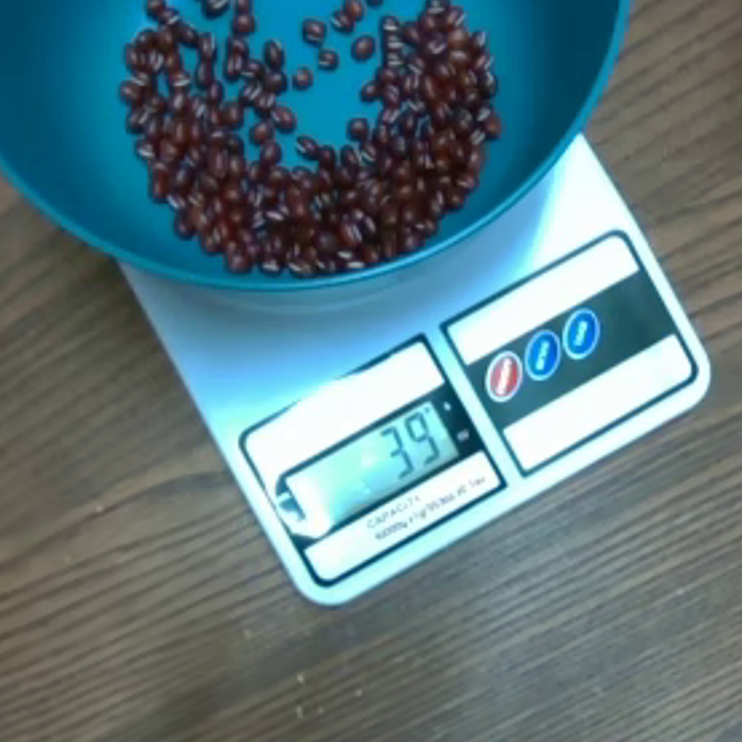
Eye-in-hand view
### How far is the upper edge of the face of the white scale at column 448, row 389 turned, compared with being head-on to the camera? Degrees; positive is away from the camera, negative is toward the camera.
7

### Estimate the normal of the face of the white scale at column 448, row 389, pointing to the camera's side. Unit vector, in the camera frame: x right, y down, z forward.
(0.01, -0.14, -0.99)

